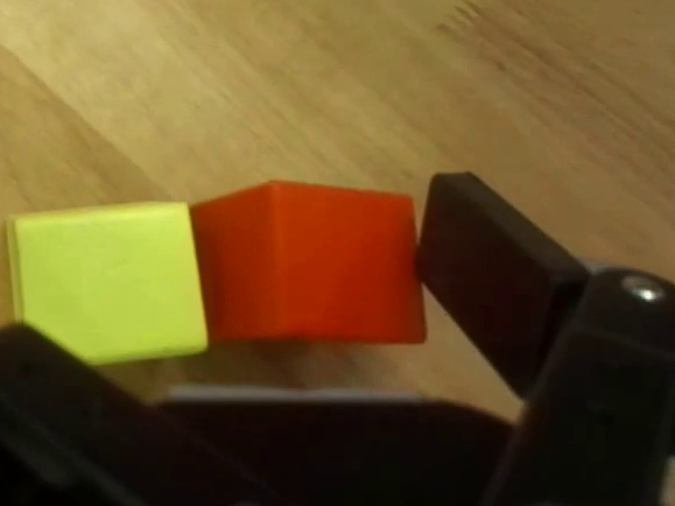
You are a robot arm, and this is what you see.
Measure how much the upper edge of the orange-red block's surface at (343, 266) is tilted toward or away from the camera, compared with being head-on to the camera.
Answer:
5° away from the camera.
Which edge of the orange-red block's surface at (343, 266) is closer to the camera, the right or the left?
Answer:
The left edge.
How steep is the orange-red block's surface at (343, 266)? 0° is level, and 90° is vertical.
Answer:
6°.
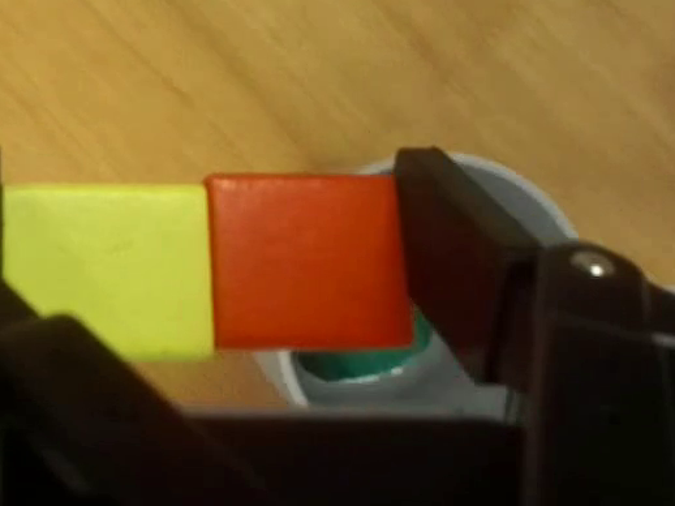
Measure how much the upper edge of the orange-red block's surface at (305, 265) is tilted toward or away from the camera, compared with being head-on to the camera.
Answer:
1° away from the camera.
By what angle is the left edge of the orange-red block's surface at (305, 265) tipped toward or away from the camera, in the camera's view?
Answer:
18° toward the camera.
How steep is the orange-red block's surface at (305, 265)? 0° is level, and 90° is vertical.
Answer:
9°.
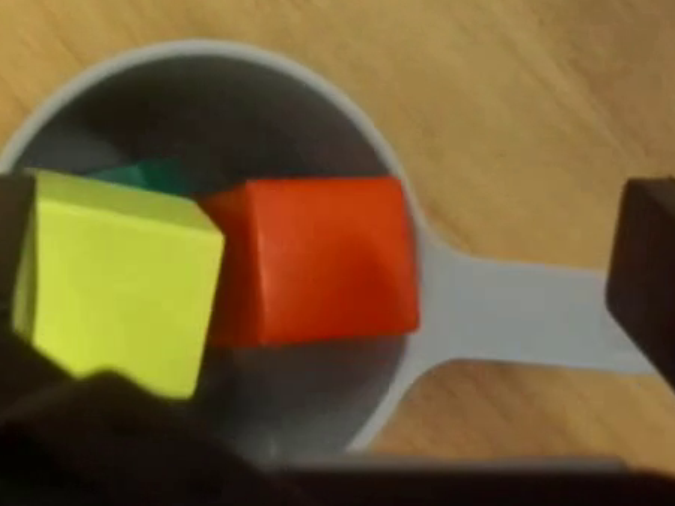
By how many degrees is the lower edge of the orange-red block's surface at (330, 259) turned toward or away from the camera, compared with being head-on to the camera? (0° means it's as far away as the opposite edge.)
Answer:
4° away from the camera.
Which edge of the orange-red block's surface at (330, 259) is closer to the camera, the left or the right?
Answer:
The left edge.
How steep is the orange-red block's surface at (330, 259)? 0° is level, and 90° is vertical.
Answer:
3°.
